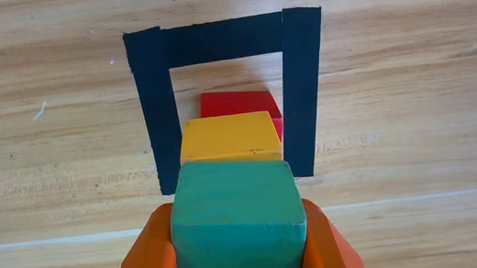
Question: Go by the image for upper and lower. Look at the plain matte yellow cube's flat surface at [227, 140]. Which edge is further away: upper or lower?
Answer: The upper edge

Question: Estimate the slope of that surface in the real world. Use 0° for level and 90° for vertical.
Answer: 89°

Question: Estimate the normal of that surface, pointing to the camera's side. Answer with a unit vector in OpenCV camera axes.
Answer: [-0.08, -0.89, -0.46]

